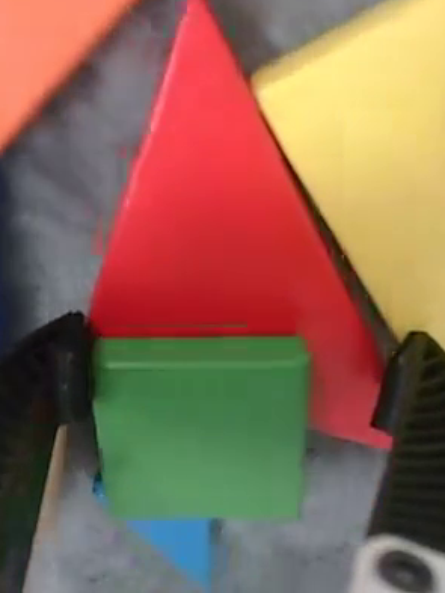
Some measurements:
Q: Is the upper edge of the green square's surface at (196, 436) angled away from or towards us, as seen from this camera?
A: towards
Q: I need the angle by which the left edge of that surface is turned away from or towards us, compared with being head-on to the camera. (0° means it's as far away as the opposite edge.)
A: 1 degree towards
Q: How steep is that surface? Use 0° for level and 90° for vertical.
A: 3 degrees
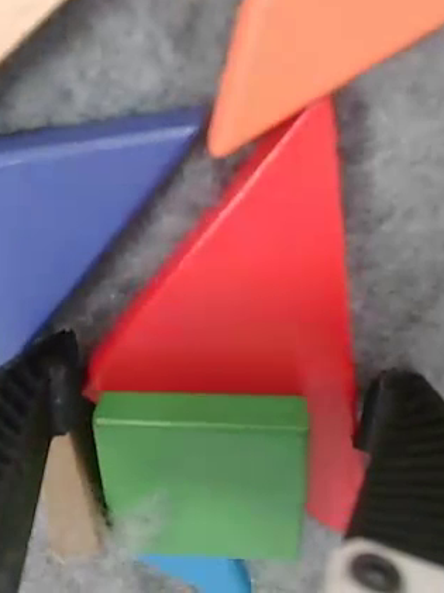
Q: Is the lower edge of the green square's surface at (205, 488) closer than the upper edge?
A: no
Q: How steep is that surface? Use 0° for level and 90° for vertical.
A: 2 degrees
